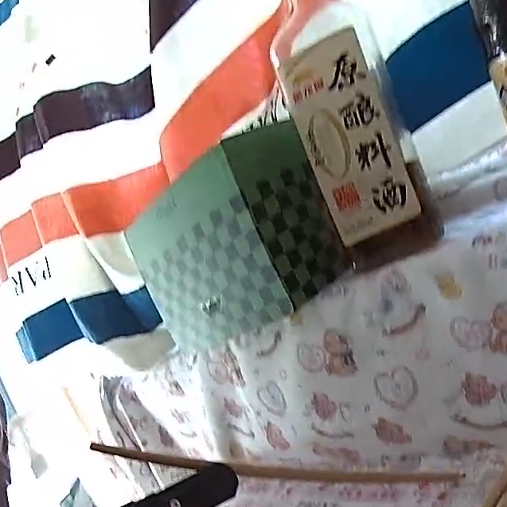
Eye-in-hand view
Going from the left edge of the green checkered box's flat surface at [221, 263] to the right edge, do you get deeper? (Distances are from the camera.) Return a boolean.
false
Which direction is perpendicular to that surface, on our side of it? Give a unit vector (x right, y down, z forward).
(-0.64, 0.38, -0.66)
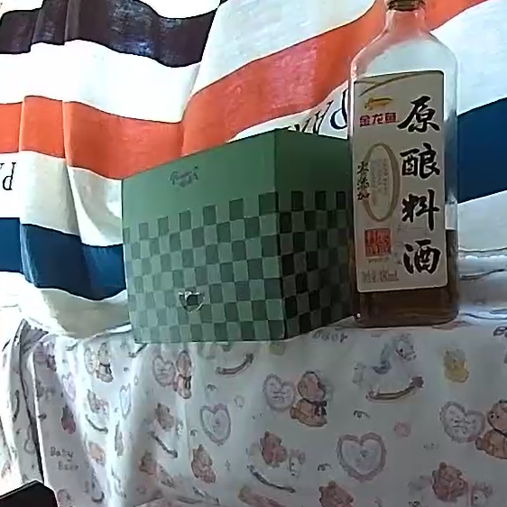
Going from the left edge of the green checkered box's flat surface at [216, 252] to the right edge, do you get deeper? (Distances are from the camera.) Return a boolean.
false
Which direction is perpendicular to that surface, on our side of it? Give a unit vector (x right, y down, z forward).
(-0.66, 0.09, -0.74)
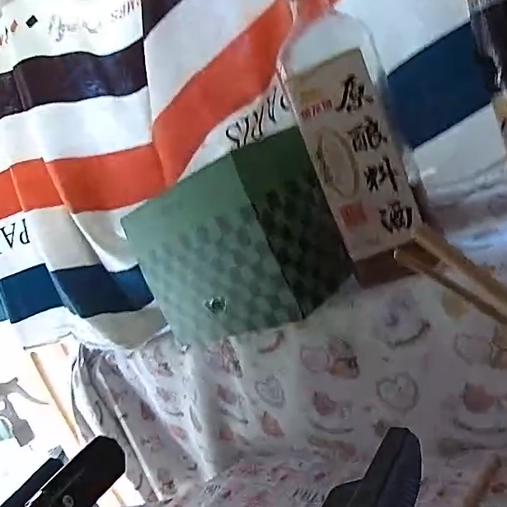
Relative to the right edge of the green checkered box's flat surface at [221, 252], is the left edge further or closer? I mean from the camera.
further
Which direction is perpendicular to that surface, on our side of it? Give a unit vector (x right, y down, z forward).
(-0.60, 0.42, -0.68)
